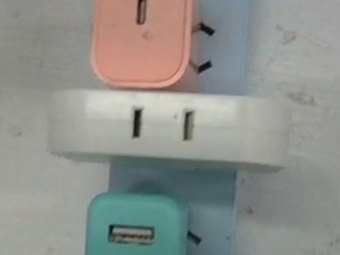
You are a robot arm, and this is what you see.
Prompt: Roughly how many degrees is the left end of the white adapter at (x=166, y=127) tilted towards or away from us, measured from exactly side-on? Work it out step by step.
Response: Ends: left (x=47, y=122); right (x=287, y=133)
Axis, right to left (right, down, forward): (-0.99, -0.05, 0.10)
Result: 6° away

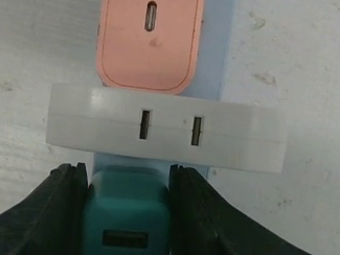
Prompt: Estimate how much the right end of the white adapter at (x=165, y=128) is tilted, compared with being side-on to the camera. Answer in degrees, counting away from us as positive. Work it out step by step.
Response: Ends: right (x=286, y=143); left (x=47, y=115)
Axis, left to right (right, down, forward): (0.99, 0.12, 0.07)
Result: 4

